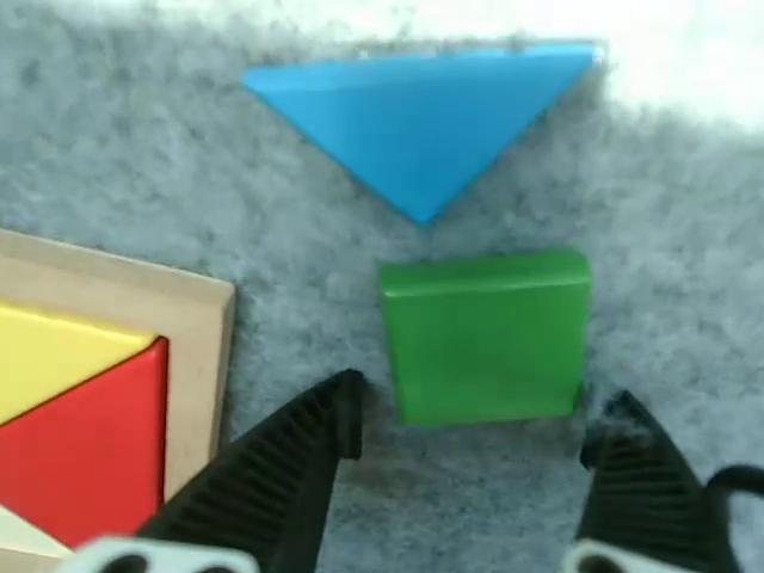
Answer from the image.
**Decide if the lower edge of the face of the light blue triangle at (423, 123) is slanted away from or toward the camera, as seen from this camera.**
away from the camera

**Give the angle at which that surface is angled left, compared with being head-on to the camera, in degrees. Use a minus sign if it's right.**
1

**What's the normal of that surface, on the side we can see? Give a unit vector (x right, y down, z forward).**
[-0.08, 0.53, -0.84]

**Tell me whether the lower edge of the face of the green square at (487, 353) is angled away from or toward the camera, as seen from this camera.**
away from the camera

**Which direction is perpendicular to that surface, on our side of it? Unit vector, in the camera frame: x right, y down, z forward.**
[-0.06, 0.56, -0.82]

